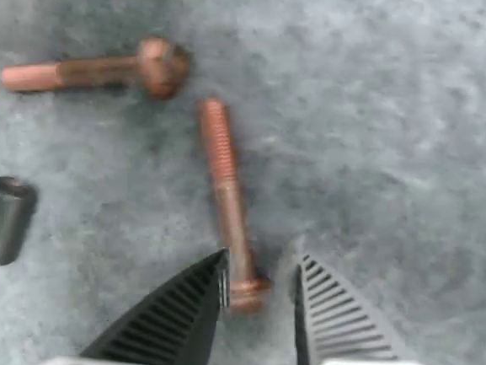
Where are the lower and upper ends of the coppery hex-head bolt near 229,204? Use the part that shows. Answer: 251,311 and 208,98
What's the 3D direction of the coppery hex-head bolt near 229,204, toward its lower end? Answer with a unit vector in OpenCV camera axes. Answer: (0.19, 0.98, 0.04)
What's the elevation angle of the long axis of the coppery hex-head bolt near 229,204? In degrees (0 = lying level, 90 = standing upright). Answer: 3 deg.
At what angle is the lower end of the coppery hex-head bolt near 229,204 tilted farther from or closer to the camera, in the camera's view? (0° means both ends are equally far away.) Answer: Farther by 6 deg.
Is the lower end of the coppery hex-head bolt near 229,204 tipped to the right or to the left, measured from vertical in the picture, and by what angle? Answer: Right by 11 deg.
